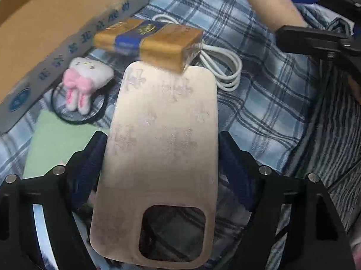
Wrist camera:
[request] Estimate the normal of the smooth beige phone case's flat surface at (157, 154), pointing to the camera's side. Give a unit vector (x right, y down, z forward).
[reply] x=0.09, y=-0.31, z=-0.95
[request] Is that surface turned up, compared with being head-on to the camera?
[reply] yes
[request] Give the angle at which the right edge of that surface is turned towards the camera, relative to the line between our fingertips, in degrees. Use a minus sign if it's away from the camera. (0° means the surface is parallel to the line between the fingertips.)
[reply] 1
